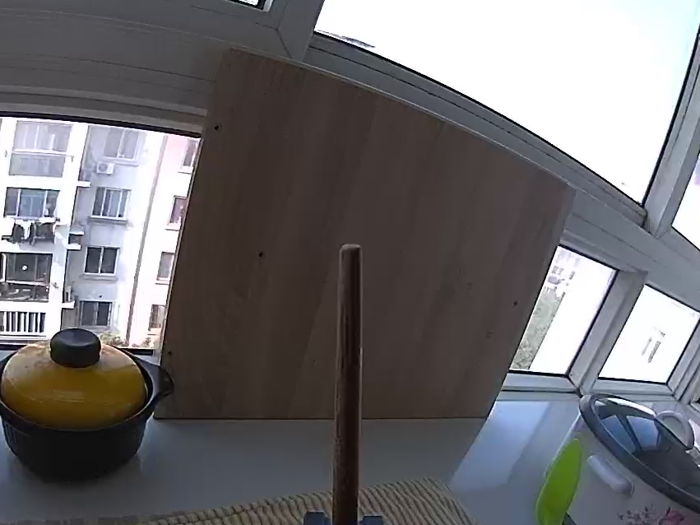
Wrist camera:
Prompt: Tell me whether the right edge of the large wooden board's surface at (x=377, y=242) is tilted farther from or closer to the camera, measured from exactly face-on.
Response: Farther from the camera

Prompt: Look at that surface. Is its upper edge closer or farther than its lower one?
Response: Closer

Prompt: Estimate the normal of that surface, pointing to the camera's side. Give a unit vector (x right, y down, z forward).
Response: [0.47, 0.29, -0.84]

